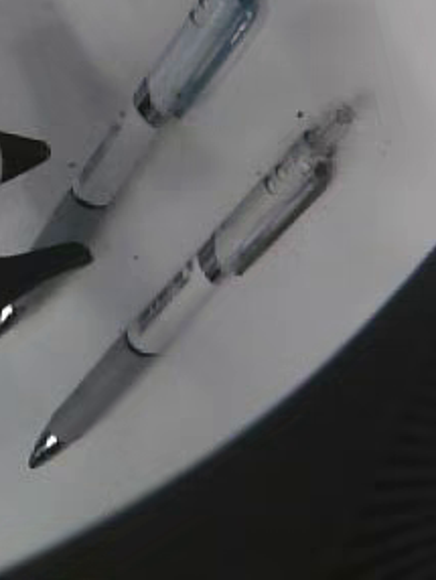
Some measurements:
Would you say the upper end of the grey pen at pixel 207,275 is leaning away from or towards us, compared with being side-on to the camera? Towards
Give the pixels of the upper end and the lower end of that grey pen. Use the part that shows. 360,115 and 27,464
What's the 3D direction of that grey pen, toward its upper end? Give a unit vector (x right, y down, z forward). (0.58, -0.64, -0.50)
